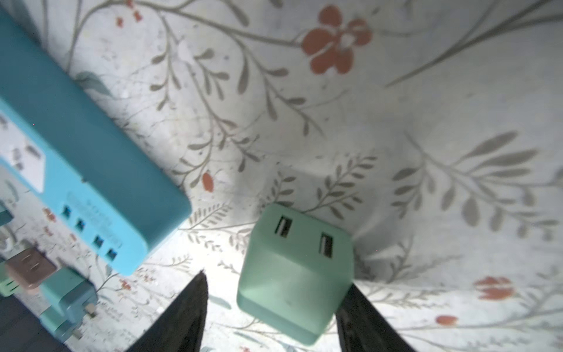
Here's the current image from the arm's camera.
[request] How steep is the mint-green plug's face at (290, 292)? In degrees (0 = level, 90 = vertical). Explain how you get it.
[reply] Normal (right, down, forward): (-0.25, 0.27, -0.93)
Up: (-0.29, 0.44, -0.85)
Result: 11 degrees.
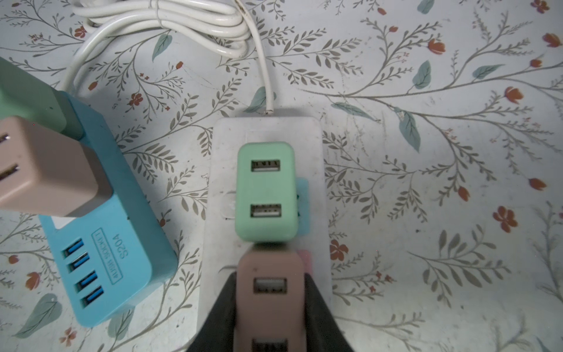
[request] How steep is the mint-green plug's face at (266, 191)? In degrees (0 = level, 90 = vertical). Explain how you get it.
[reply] Normal (right, down, forward): (0.04, -0.25, -0.97)
Up: (0.01, -0.24, -0.97)
Result: 1 degree.
